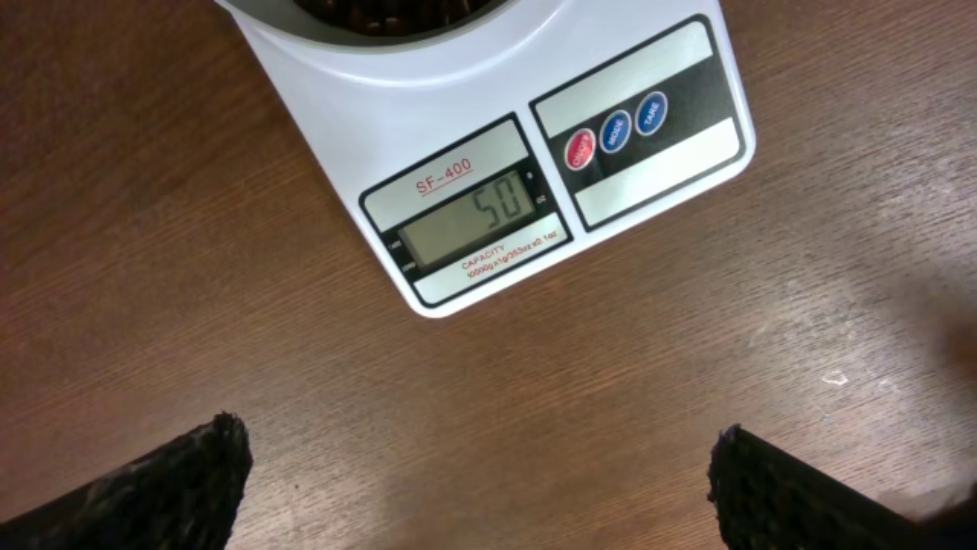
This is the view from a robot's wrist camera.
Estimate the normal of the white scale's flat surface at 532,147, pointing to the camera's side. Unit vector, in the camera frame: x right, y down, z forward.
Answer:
(0.03, 0.36, -0.93)
